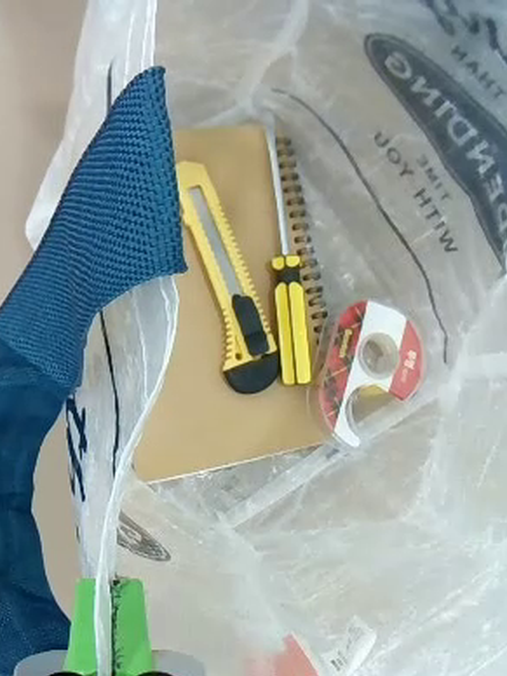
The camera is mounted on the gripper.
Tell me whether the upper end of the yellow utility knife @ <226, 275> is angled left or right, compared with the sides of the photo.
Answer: left
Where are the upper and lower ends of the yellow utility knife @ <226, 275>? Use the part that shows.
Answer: <185, 161> and <265, 389>
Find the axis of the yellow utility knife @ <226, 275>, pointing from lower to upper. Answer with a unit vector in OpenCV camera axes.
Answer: (-0.31, -0.95, -0.01)
